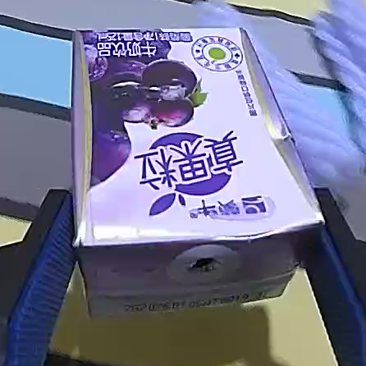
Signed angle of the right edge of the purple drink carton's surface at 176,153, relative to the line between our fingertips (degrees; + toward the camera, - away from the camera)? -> -6
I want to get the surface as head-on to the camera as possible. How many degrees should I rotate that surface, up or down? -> Turn it 40° down.
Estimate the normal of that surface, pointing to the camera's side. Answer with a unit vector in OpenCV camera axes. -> [0.11, -0.60, -0.80]
